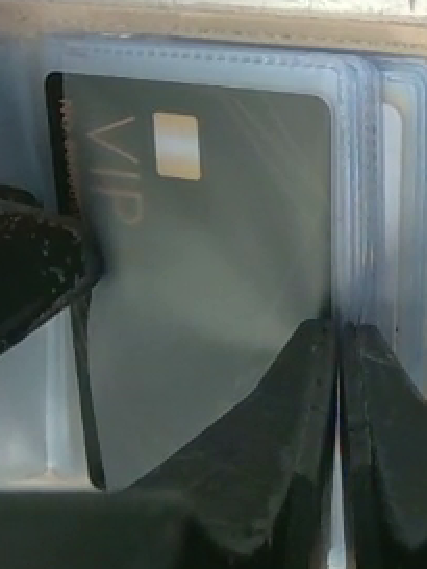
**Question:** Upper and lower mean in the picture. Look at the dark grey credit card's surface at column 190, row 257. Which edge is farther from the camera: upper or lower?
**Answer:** lower

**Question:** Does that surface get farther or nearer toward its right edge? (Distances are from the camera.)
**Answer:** nearer

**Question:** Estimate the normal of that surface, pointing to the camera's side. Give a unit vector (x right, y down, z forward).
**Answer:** x=-0.43, y=0.34, z=-0.84

